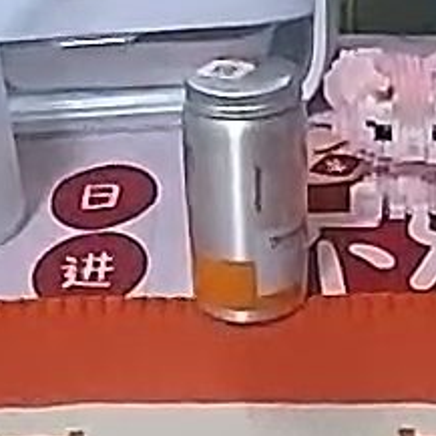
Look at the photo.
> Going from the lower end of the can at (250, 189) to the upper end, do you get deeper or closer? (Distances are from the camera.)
Closer.
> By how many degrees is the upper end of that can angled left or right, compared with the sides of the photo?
2° left.
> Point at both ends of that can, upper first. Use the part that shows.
(244, 58) and (255, 321)
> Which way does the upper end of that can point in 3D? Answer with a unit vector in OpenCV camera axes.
[-0.06, -0.90, -0.43]
